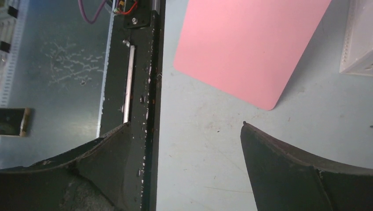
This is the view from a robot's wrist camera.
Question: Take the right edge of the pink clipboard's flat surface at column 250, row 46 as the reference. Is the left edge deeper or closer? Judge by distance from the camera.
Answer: Deeper

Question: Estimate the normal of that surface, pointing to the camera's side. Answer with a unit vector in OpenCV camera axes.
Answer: x=-0.48, y=0.31, z=-0.82

